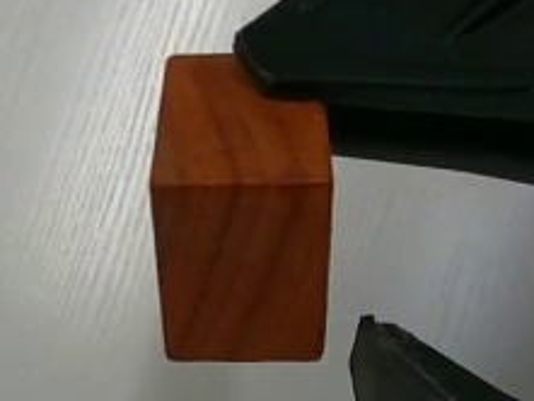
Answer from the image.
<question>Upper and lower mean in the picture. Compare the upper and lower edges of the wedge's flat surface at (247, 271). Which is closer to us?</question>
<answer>The upper edge</answer>
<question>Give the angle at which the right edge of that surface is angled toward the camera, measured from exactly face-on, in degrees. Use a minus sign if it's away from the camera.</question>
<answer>5</answer>
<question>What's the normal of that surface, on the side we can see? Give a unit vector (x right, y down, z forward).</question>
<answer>[-0.05, 0.56, -0.82]</answer>
